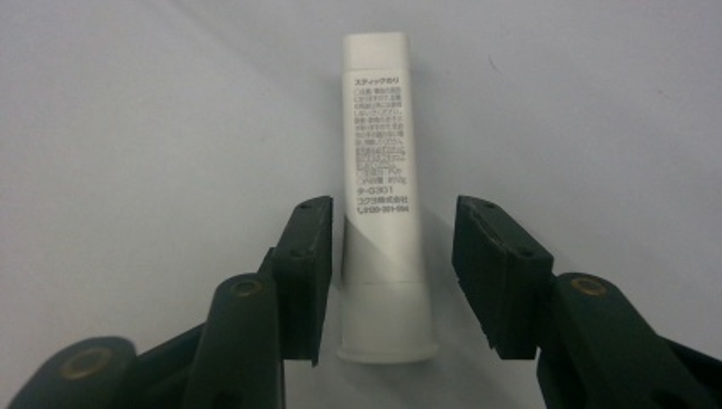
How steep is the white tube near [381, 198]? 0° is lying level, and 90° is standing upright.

1 degree.

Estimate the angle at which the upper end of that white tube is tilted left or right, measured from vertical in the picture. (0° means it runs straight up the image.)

Left by 3 degrees.

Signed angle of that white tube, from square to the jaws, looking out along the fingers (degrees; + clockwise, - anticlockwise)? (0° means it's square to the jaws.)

-3

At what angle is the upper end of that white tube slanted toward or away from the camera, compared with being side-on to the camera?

Away by 14 degrees.

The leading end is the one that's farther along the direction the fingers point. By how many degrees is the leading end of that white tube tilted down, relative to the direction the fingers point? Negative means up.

-61

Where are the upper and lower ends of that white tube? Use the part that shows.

[371, 33] and [390, 361]

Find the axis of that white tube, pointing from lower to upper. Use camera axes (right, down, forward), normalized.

x=-0.05, y=-0.98, z=0.19

